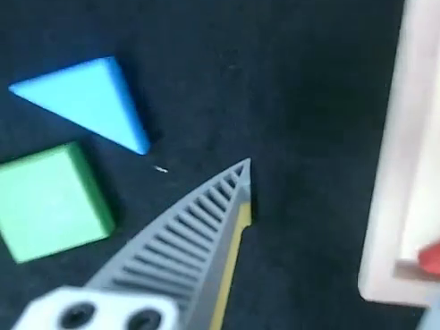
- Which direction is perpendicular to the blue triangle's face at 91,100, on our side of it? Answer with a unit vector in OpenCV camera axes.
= (-0.13, 0.37, -0.92)
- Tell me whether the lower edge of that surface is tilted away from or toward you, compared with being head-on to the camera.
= away from me
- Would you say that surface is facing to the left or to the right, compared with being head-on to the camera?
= to the left
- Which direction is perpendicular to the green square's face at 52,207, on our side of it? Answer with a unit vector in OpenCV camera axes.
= (-0.16, 0.34, -0.93)
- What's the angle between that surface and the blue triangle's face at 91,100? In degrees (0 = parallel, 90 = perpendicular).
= 3 degrees
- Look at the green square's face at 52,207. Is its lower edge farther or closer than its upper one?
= farther
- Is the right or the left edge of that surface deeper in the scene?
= the left edge
